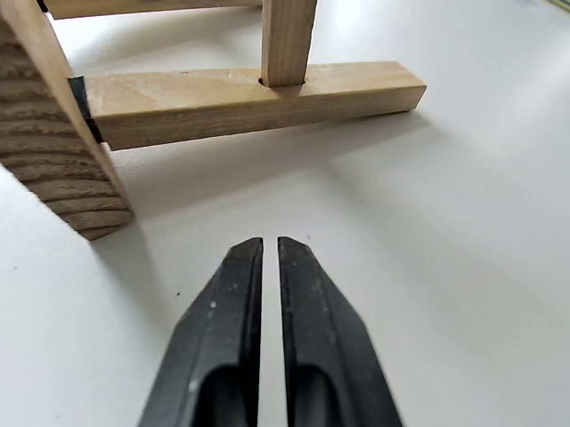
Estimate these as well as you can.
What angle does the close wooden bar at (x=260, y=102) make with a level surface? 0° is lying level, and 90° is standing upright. 4°
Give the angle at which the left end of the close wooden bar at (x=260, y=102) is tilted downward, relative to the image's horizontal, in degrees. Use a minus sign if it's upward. 5
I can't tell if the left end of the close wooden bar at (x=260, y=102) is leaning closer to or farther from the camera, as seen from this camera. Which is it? closer
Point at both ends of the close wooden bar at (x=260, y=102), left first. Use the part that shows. (x=92, y=116) and (x=425, y=87)
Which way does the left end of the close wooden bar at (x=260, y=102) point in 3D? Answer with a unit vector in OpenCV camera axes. [-0.88, 0.23, -0.42]
